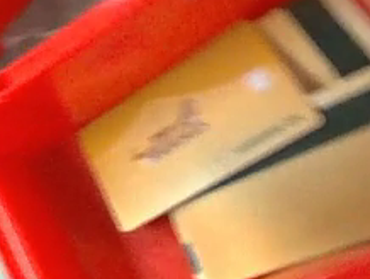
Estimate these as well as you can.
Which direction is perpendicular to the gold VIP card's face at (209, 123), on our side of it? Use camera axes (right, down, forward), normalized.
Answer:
[-0.29, -0.15, -0.94]
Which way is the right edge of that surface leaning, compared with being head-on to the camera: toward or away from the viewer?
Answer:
toward
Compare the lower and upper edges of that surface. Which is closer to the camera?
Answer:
lower
